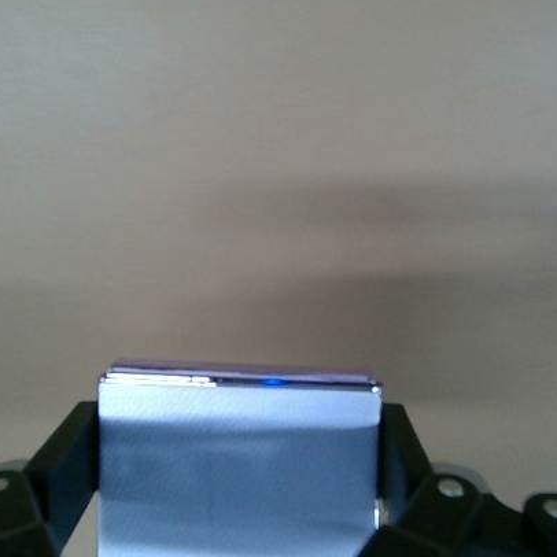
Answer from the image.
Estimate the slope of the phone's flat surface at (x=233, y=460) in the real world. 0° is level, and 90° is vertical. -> 9°.
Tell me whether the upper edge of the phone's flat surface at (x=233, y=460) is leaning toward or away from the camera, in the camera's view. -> Toward the camera.
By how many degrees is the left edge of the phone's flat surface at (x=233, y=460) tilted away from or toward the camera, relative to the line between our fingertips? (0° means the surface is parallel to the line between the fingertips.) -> Away from the camera by 2°.
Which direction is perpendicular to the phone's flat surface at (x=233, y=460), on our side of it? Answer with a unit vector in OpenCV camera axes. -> x=-0.02, y=0.15, z=-0.99
